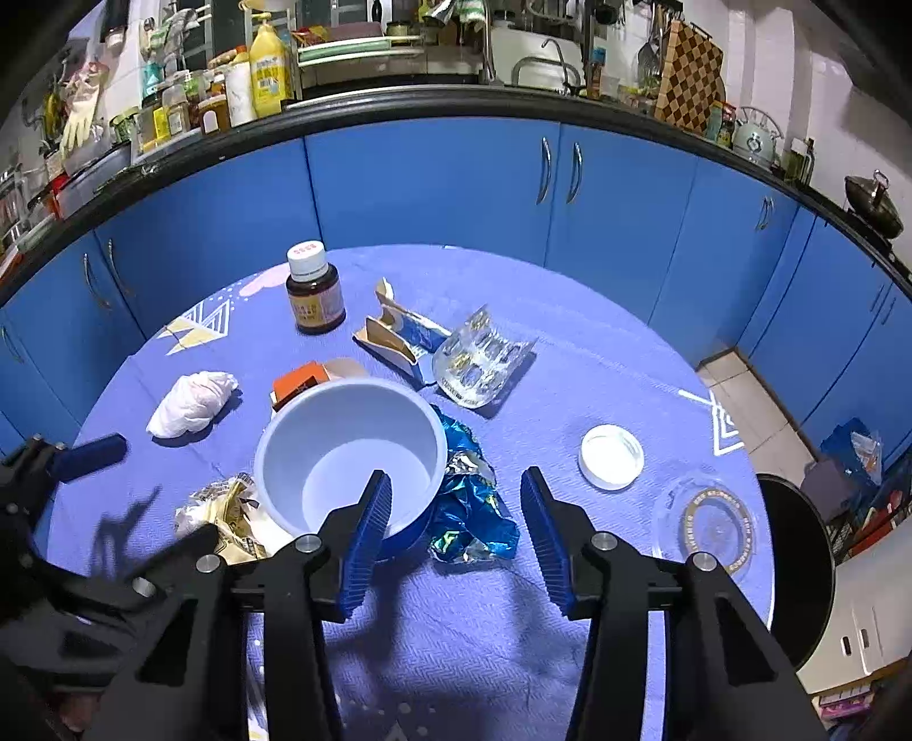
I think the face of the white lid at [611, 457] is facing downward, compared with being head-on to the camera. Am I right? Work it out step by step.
Normal (right, down, forward): [-0.01, -0.69, -0.72]
Result: no
